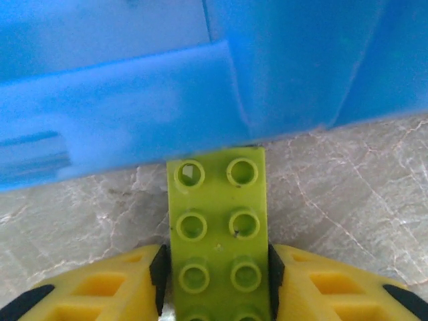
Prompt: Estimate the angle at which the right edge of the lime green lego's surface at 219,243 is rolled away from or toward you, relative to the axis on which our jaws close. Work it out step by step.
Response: Normal (right, down, forward): [-0.02, 0.05, -1.00]
Line between the fingertips: [1.00, 0.00, -0.01]
Result: Toward me by 1 deg

